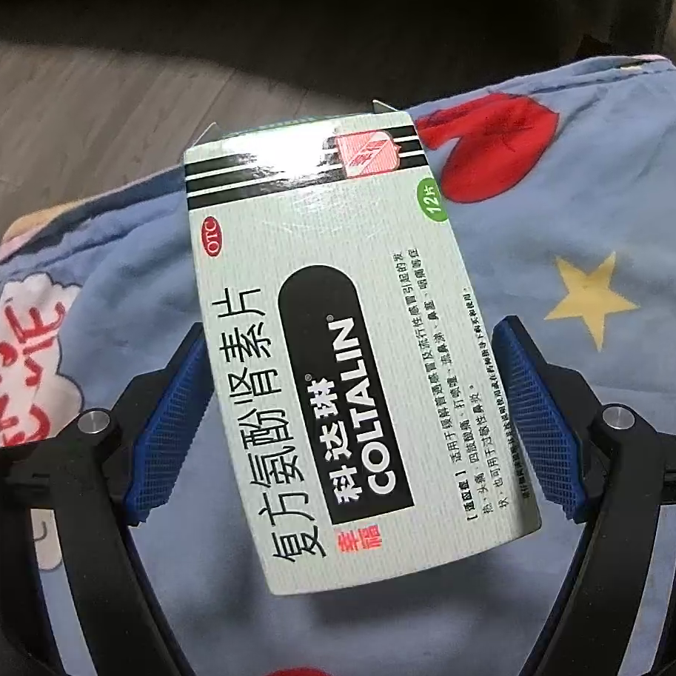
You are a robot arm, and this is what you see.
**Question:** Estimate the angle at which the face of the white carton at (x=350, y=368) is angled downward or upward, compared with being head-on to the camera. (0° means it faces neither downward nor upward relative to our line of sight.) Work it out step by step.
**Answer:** Normal (right, down, forward): [0.04, -0.15, -0.99]
Result: 5° up

